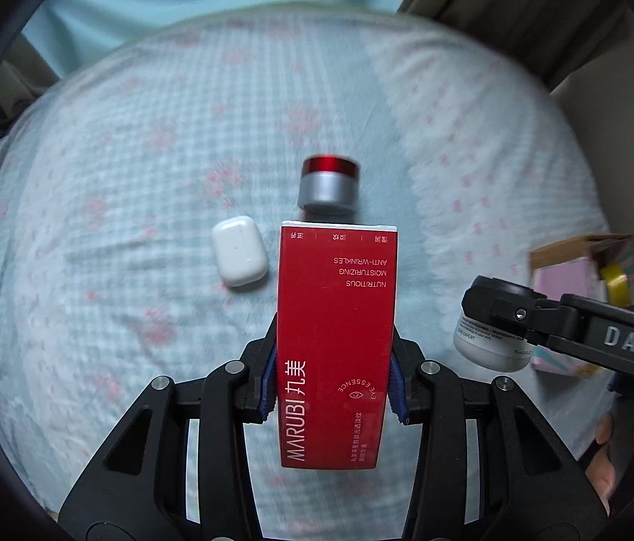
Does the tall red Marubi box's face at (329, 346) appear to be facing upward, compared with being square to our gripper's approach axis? yep
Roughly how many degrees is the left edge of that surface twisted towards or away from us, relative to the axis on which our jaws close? towards by 1 deg
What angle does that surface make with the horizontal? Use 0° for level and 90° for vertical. 9 deg
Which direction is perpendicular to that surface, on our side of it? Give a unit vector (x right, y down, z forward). [-0.03, -0.02, -1.00]
